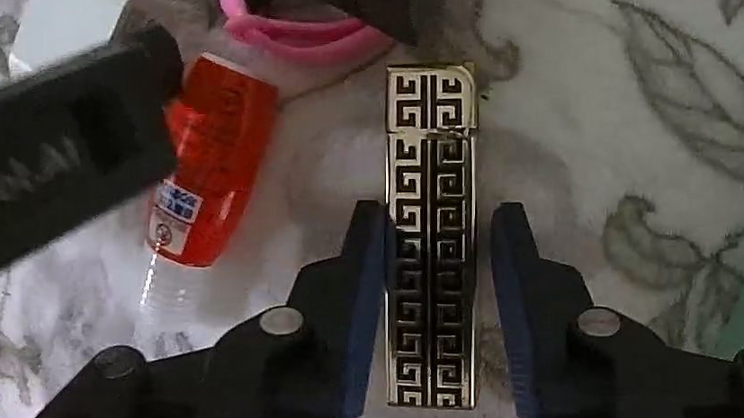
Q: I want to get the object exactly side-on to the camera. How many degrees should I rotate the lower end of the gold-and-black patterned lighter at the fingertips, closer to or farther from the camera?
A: turn it closer to the camera by 5 degrees
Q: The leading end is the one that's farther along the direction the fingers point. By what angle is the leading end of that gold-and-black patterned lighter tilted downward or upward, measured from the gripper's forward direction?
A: up by 63 degrees
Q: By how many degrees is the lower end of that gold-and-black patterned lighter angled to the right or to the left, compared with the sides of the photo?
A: right by 1 degree
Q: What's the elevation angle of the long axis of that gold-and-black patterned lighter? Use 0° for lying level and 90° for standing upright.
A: 1 degree
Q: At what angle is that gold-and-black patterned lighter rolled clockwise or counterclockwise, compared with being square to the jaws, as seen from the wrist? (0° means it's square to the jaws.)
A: CCW by 1 degree
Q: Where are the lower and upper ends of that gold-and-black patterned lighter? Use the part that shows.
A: (x=434, y=409) and (x=428, y=64)
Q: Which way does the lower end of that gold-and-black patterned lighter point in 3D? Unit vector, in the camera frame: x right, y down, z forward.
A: [0.01, 1.00, 0.03]
